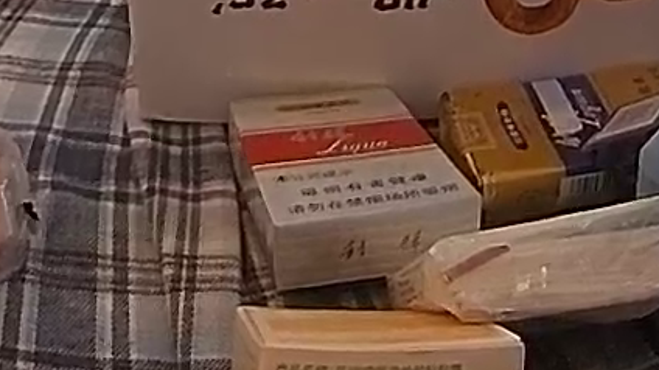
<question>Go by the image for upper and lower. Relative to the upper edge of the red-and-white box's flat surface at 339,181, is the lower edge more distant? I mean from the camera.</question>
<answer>no</answer>
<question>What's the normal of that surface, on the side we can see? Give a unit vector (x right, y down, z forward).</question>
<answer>(-0.01, -0.86, -0.50)</answer>
